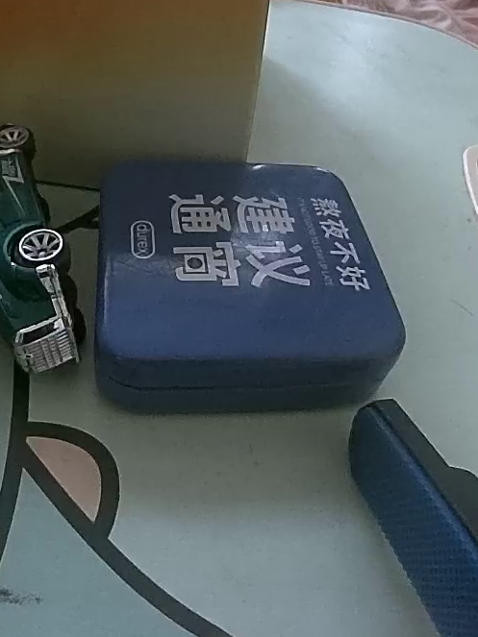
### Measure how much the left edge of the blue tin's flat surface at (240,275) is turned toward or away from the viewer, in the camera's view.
toward by 13 degrees

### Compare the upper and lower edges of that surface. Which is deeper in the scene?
upper

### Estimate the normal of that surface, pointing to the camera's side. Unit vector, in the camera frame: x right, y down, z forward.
(0.17, -0.62, -0.76)

